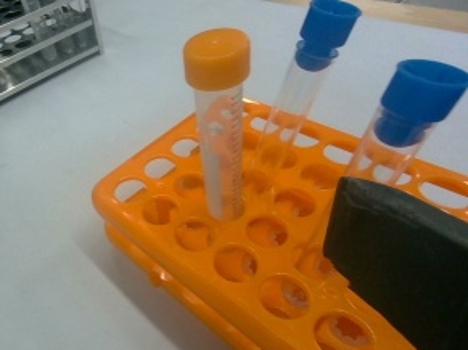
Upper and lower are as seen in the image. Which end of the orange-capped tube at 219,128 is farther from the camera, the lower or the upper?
The lower end.

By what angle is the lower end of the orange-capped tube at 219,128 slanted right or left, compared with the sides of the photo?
Right by 4 degrees.

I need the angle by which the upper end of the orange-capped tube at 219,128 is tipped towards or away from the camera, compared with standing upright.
Towards the camera by 4 degrees.

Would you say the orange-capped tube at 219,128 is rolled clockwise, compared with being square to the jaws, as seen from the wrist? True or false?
False.

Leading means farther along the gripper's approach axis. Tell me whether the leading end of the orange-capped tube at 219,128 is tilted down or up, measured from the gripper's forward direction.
Down.

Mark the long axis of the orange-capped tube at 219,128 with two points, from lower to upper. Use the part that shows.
225,219 and 211,29

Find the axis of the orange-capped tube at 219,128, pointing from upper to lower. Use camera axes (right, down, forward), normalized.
(0.03, 0.66, 0.75)

